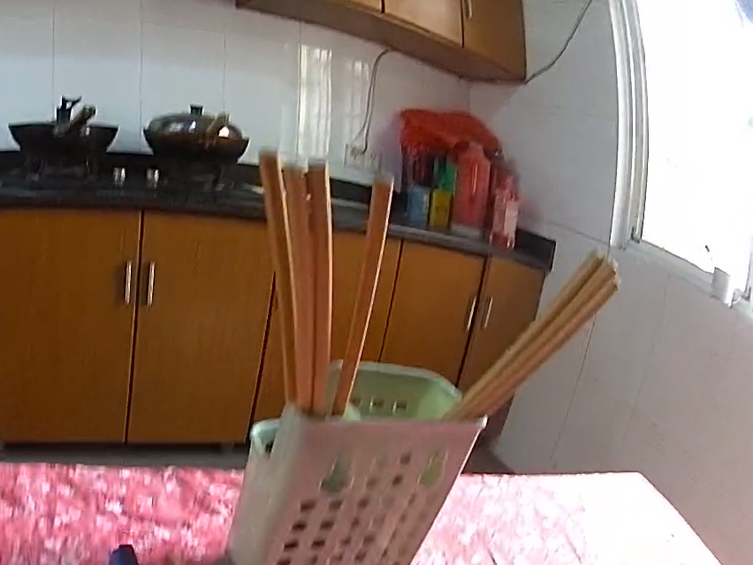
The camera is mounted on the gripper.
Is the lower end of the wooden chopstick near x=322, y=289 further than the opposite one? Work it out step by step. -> Ends: lower x=317, y=415; upper x=317, y=162
Axis, upper to lower (right, down, forward): x=-0.09, y=0.80, z=0.59
Result: Yes.
